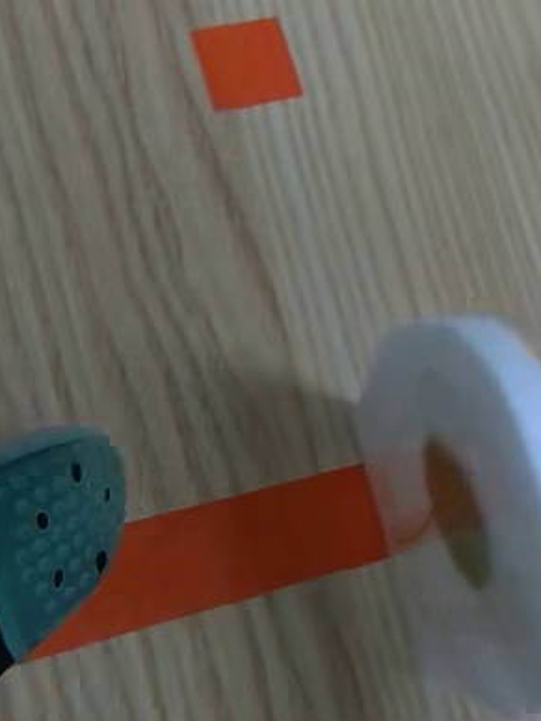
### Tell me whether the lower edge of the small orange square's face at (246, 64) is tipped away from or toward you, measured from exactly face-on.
toward

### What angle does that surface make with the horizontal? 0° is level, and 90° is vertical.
0 deg

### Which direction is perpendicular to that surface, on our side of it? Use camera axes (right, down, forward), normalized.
[-0.02, -0.27, -0.96]

